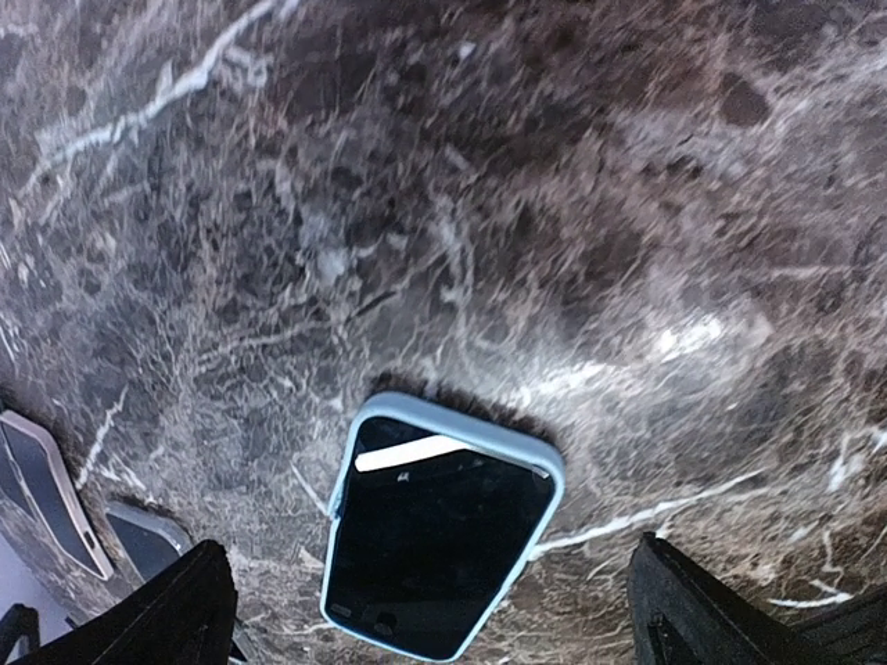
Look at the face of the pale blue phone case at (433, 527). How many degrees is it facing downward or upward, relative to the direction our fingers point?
3° up
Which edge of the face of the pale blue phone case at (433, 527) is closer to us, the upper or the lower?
Upper
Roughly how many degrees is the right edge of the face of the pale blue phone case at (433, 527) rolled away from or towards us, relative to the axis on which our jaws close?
14° towards
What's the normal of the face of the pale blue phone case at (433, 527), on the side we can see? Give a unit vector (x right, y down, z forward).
x=-0.22, y=0.36, z=-0.90
